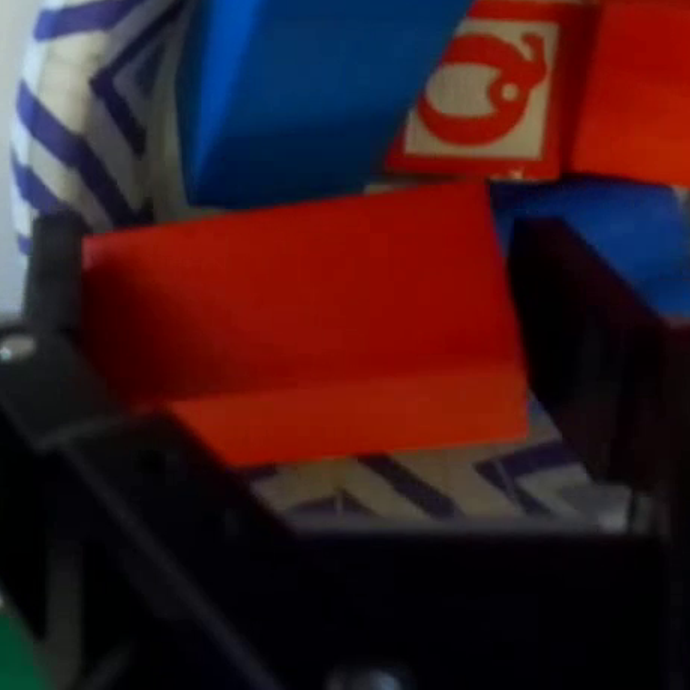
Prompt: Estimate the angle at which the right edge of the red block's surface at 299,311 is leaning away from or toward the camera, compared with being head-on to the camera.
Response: 1 deg away from the camera.

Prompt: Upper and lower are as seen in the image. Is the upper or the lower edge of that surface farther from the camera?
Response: The upper edge.

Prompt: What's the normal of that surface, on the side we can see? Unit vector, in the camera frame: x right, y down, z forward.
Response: x=0.05, y=-0.33, z=-0.94

